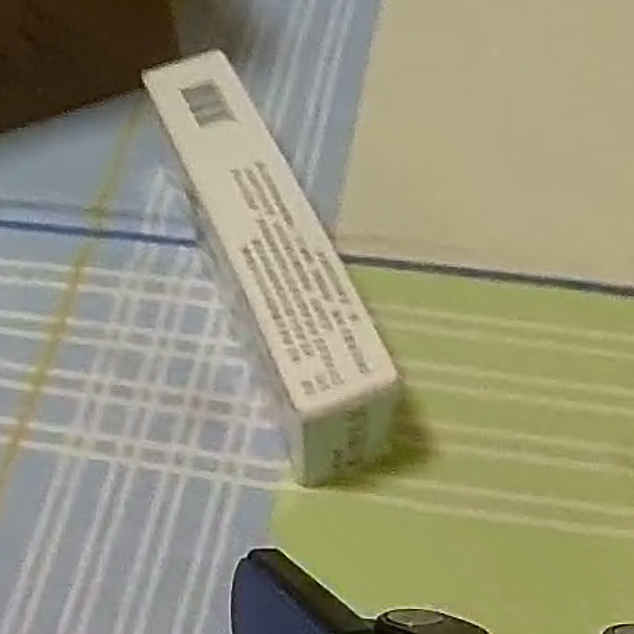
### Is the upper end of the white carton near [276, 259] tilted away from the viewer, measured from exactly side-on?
Yep.

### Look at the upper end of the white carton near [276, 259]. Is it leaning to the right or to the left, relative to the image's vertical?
Left.

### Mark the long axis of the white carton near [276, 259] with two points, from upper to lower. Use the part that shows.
[175, 57] and [370, 464]

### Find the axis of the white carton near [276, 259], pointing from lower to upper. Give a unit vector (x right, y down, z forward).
x=-0.37, y=-0.78, z=0.51

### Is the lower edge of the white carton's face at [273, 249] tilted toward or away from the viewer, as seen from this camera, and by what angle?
Toward by 36 degrees.

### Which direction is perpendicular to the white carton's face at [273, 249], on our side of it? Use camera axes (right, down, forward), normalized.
x=-0.04, y=-0.54, z=-0.84

